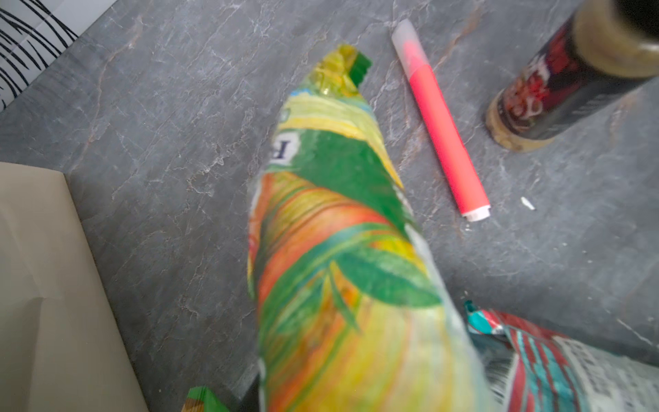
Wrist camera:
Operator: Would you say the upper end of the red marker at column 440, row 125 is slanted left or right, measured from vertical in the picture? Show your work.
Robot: Ends: upper column 398, row 23; lower column 480, row 220
Result: Left.
